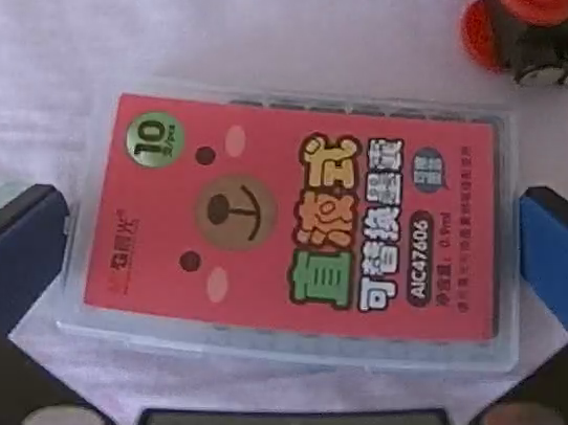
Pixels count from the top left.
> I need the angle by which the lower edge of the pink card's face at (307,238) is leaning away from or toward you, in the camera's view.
9° toward.
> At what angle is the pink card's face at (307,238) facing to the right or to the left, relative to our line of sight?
3° right.
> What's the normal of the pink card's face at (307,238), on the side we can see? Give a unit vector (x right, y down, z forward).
x=0.02, y=-0.19, z=-0.98
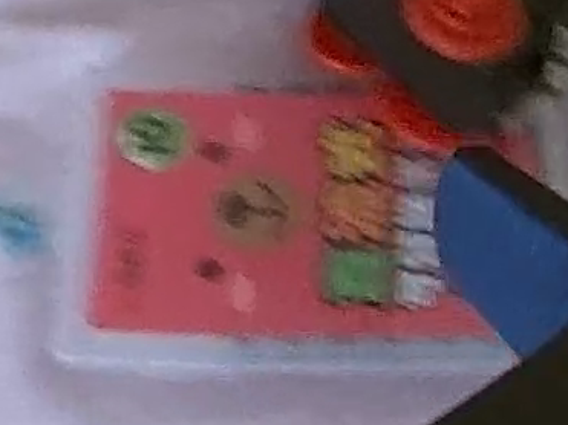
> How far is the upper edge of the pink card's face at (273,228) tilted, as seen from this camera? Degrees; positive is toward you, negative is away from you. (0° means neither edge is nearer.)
-18
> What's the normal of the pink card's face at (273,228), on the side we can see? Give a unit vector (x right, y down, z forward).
x=0.07, y=-0.33, z=-0.94
